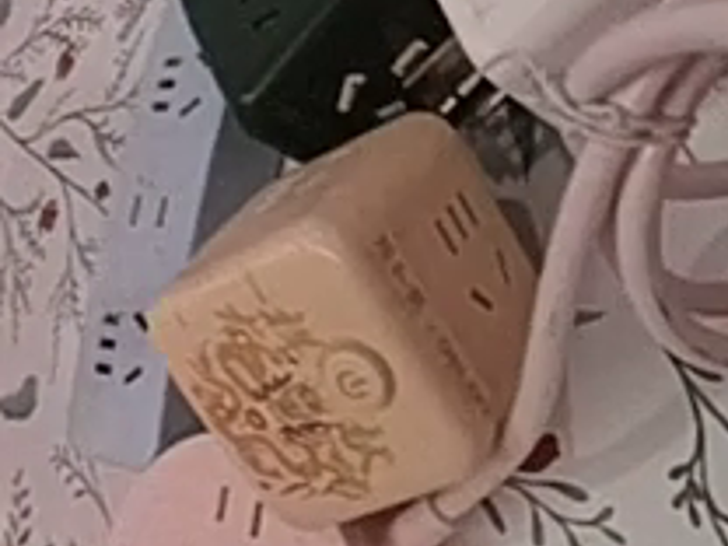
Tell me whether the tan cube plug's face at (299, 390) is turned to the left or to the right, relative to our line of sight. To the left.
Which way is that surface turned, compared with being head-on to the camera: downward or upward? Downward.
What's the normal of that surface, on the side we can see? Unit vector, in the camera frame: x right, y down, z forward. x=-0.39, y=0.47, z=-0.79
